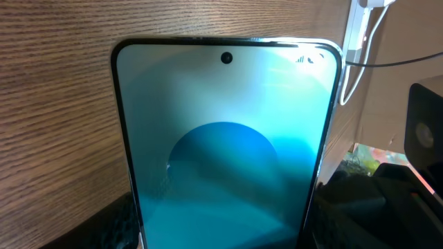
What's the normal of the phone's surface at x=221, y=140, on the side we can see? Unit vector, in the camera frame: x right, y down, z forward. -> (-0.03, 0.37, -0.93)
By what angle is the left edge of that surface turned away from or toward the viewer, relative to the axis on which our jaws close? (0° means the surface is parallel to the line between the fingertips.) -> Away by 1 deg.
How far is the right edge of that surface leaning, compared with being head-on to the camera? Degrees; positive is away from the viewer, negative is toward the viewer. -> -2
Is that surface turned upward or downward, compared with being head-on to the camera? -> Down.
